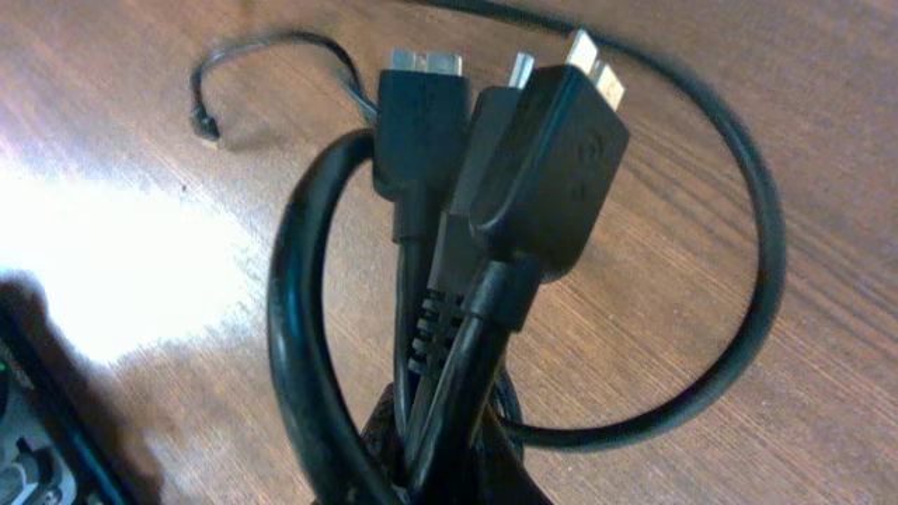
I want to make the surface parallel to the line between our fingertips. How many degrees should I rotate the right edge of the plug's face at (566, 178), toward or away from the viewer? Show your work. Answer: Normal (right, down, forward): (0.48, 0.14, -0.87)
Line between the fingertips: (1.00, 0.01, 0.00)
Result: turn it toward the viewer by 28 degrees
